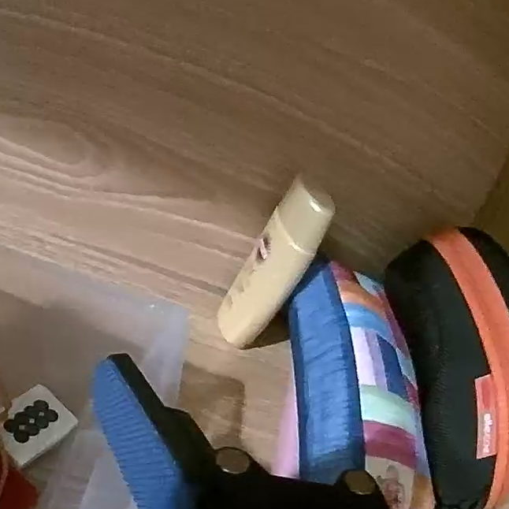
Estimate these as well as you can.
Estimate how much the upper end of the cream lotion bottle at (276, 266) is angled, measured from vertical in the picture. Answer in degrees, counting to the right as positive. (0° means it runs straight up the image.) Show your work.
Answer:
Ends: upper (320, 189); lower (226, 339)
Result: 32
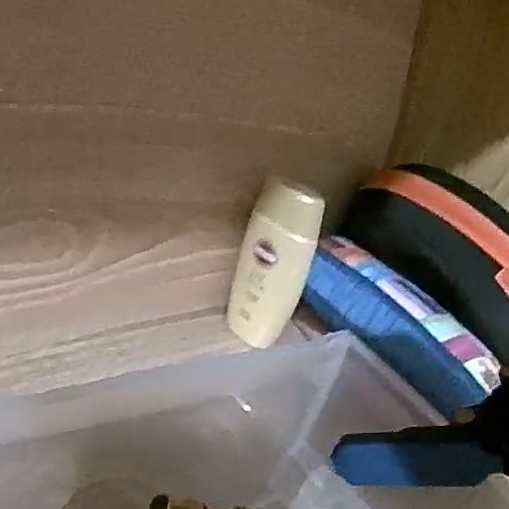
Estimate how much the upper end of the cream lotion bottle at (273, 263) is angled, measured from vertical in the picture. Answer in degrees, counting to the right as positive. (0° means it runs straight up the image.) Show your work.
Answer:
Ends: upper (295, 181); lower (248, 345)
Result: 16
